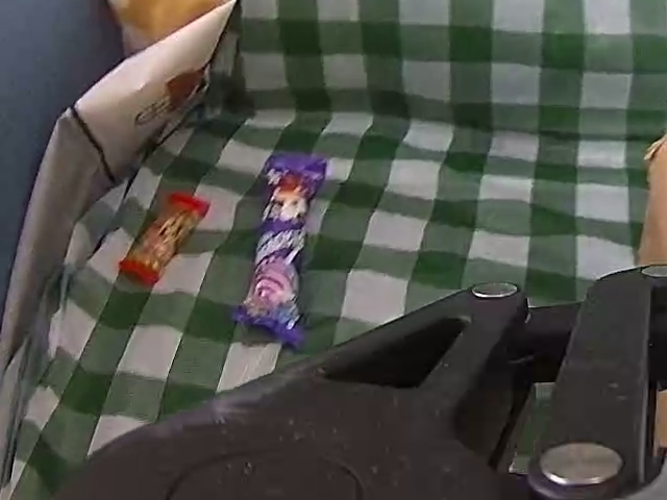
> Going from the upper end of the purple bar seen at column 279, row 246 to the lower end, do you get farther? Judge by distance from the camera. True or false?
False.
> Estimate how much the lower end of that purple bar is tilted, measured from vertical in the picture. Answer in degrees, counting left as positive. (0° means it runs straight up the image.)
9
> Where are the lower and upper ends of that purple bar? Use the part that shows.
column 267, row 342 and column 297, row 151
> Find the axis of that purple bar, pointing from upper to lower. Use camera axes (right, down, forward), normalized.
x=-0.12, y=0.81, z=-0.57
